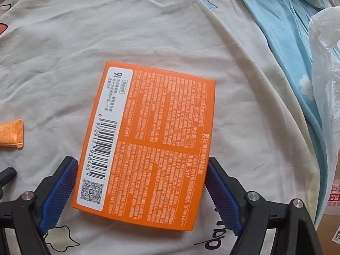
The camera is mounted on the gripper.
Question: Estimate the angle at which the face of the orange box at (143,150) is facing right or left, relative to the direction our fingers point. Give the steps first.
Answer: Normal (right, down, forward): [0.13, -0.18, -0.98]
Fingers: [-0.16, -0.34, 0.93]
Result: Left by 3°.

